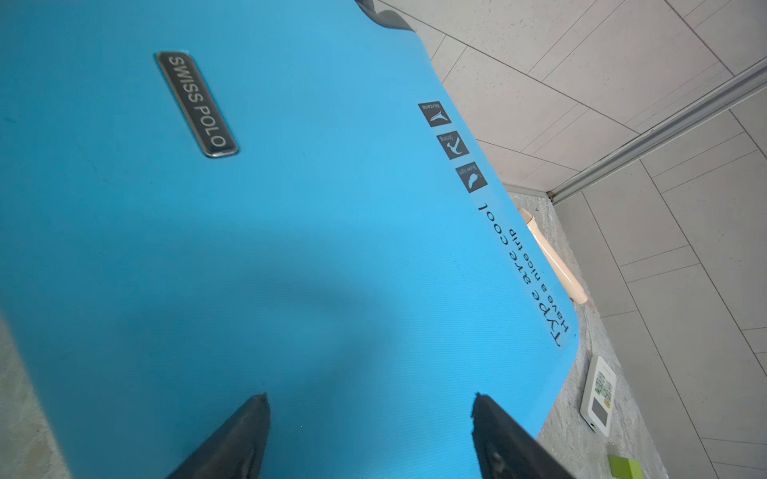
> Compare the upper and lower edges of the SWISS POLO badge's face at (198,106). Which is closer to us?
The lower edge.
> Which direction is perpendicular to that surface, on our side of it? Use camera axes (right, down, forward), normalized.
x=0.45, y=-0.39, z=-0.80
